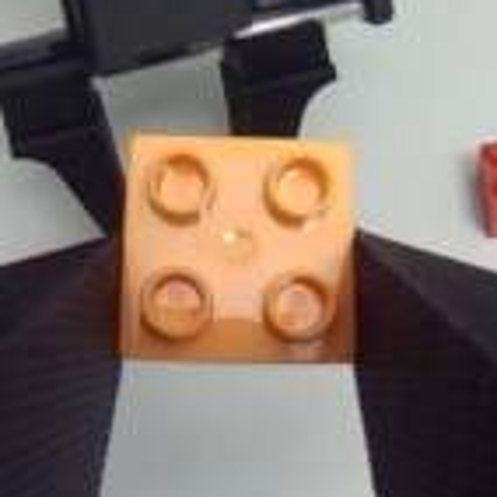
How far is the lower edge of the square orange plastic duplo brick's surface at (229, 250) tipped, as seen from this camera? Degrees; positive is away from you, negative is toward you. -6
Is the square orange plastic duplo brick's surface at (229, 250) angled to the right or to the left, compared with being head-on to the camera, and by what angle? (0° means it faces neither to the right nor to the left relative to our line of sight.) 0°.
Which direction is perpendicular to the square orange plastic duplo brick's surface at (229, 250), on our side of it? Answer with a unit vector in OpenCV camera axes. [0.02, -0.10, -0.99]
